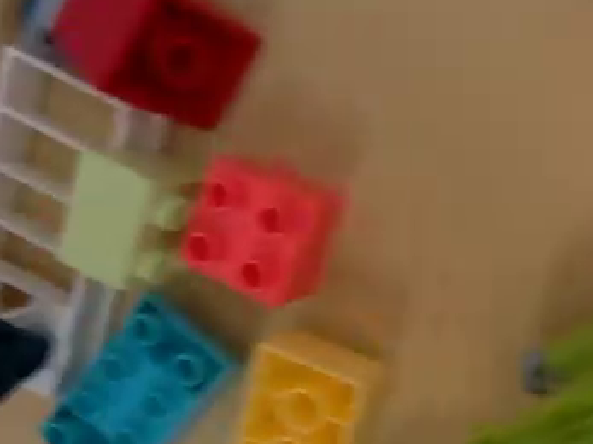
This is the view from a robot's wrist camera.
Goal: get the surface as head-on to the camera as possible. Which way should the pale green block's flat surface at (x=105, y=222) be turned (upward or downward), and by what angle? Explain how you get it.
Normal (right, down, forward): x=-0.48, y=0.07, z=-0.88
Result: Turn it 7 deg up.
